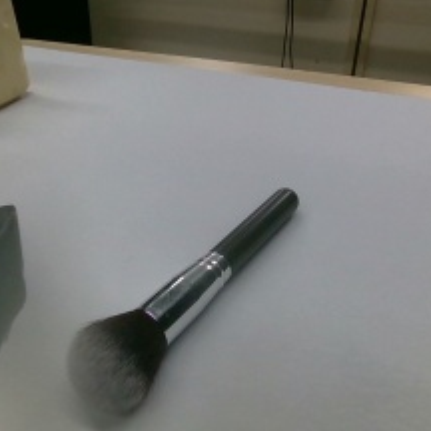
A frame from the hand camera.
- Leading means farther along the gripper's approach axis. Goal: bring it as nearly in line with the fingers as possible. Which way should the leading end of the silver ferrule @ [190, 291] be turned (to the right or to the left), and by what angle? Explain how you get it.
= Ends: right [226, 260]; left [153, 324]
Axis, left to right (right, down, forward): x=0.59, y=-0.44, z=0.67
Fingers: x=-0.05, y=-0.36, z=0.93
Result: Turn it 40° to the left.
